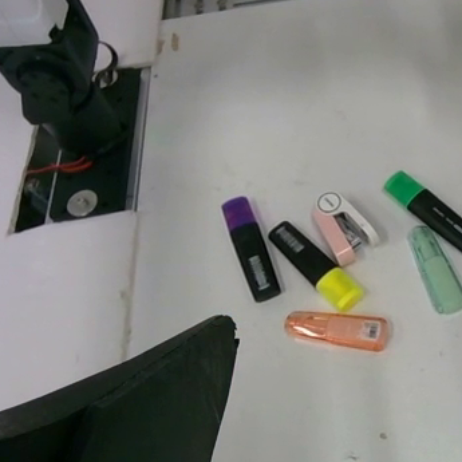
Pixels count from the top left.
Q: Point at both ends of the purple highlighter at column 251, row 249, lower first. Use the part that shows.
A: column 269, row 298 and column 232, row 199
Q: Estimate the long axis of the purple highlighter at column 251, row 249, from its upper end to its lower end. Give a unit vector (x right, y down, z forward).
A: (0.27, 0.79, -0.55)
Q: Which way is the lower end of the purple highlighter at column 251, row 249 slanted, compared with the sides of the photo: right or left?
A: Right
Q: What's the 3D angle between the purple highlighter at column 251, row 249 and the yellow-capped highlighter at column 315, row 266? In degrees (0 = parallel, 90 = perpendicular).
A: 19 degrees
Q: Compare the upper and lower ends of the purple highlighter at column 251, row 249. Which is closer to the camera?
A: Lower
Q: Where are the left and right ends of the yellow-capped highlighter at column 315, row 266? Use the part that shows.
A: column 275, row 226 and column 355, row 305
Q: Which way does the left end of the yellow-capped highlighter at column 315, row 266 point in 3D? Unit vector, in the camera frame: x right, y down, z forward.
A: (-0.53, -0.58, 0.62)
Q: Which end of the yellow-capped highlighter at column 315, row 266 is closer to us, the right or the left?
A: Right
